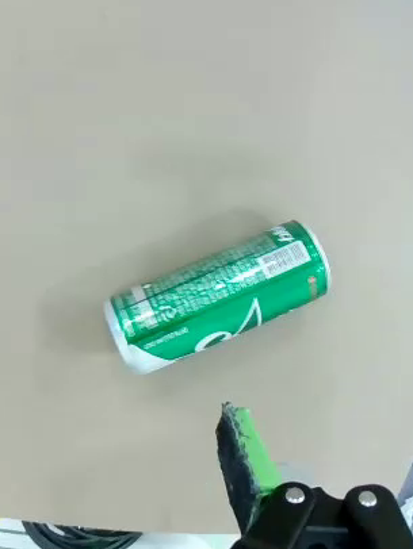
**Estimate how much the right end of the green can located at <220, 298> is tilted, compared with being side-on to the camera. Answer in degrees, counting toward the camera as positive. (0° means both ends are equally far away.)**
-13

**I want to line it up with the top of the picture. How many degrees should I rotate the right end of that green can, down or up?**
turn it 25 deg down

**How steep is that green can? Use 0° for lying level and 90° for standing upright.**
3 deg

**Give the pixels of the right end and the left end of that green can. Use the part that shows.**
<322, 249> and <116, 345>

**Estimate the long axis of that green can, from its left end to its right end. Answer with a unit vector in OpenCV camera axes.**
x=0.89, y=-0.40, z=0.21

